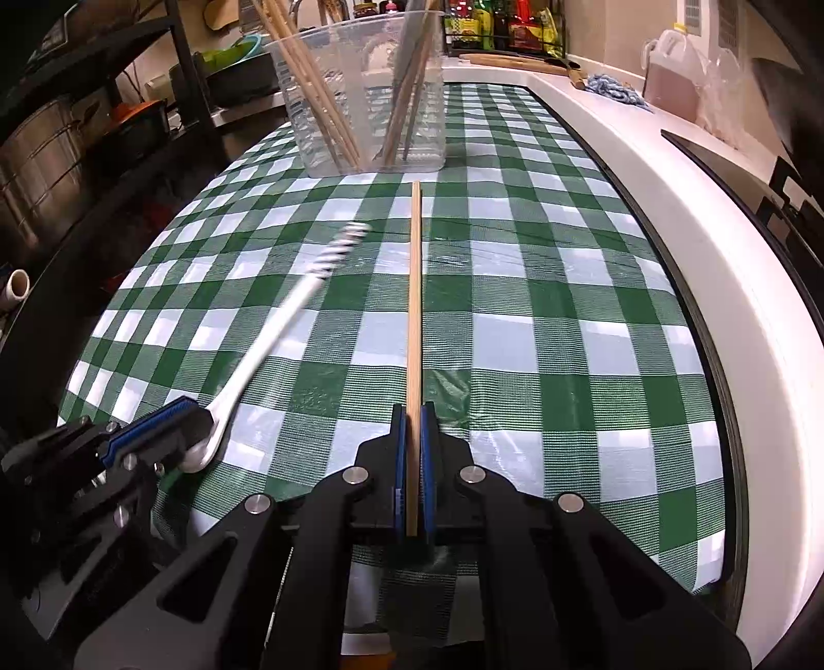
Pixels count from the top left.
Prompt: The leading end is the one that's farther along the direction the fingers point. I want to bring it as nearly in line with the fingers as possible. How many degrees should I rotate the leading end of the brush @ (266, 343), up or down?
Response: turn it 40 degrees down

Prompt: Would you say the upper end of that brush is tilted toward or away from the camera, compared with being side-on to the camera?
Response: away from the camera

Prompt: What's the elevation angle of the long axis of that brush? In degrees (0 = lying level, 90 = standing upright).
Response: 2 degrees

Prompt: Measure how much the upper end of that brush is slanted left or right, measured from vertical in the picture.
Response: 34 degrees right

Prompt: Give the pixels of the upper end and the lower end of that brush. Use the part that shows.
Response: (361, 218) and (188, 477)

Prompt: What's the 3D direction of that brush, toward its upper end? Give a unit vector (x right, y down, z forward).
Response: [0.34, -0.76, 0.55]

